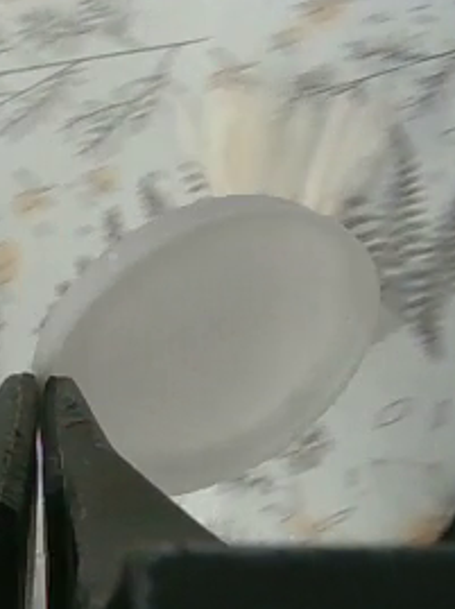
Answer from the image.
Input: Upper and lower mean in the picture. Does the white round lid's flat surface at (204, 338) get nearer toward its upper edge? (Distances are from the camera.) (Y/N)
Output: Y
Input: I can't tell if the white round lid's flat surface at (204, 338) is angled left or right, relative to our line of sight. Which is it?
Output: right
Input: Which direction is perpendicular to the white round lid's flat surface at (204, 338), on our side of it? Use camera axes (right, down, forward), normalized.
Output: (0.42, 0.56, -0.72)
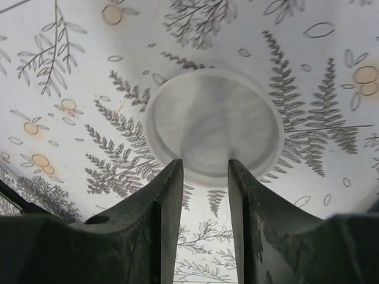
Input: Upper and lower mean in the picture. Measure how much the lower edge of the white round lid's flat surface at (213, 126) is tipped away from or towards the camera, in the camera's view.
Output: away from the camera by 32°
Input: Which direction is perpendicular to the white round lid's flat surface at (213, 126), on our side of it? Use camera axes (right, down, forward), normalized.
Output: (-0.22, 0.57, -0.79)
